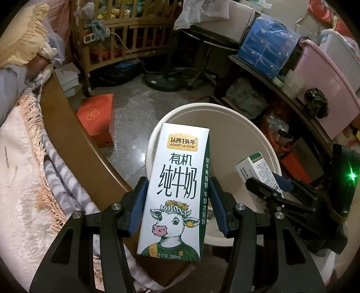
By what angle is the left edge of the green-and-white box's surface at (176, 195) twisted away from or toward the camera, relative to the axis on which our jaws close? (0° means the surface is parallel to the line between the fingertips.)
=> 1° away
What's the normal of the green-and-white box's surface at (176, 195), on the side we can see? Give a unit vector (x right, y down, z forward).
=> [0.01, -0.47, -0.88]
